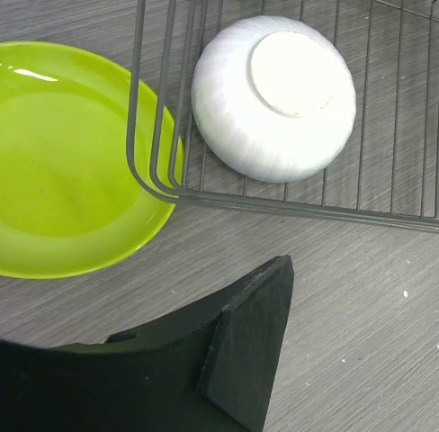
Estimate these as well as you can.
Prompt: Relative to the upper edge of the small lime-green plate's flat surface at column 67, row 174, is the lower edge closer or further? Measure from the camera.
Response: closer

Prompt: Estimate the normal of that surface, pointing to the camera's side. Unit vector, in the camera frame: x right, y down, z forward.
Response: x=0.02, y=-0.09, z=-1.00

